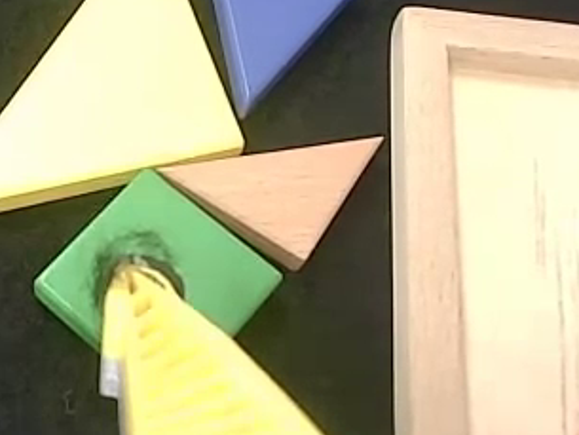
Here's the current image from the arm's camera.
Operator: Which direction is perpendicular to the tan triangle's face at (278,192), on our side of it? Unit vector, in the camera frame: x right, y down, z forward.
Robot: x=0.33, y=-0.39, z=-0.86
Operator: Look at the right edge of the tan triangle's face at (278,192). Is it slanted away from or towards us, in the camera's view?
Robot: Away.
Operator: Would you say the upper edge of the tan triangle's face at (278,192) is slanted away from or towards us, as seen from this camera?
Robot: Away.
